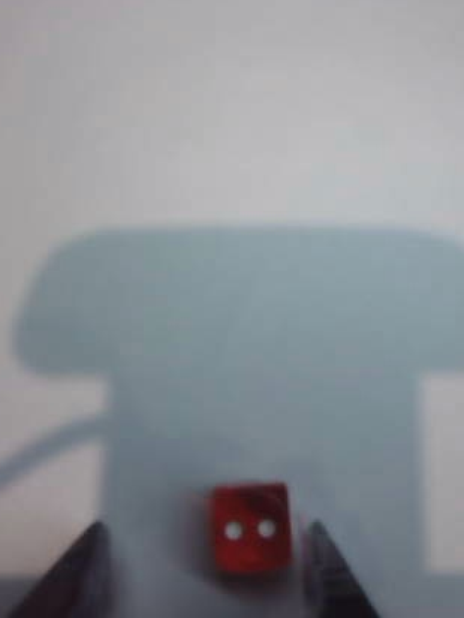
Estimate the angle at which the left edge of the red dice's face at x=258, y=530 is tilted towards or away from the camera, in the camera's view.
3° towards
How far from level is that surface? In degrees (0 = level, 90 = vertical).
2°
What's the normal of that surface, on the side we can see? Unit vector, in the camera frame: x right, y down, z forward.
(0.01, -0.16, -0.99)
